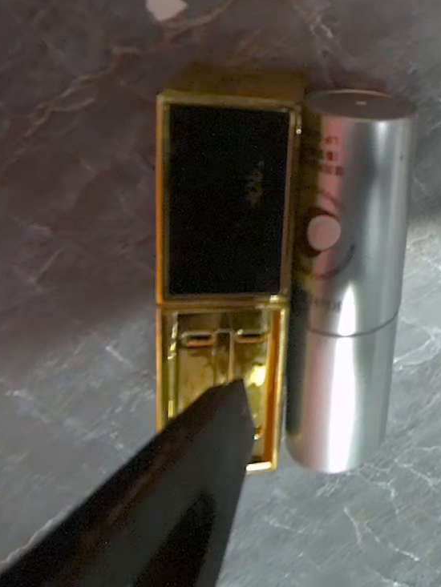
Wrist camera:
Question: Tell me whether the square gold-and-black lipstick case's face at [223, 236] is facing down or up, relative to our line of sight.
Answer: Down

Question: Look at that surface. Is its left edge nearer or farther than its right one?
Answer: Farther

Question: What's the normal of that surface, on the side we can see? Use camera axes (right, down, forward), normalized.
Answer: x=-0.14, y=0.54, z=-0.83

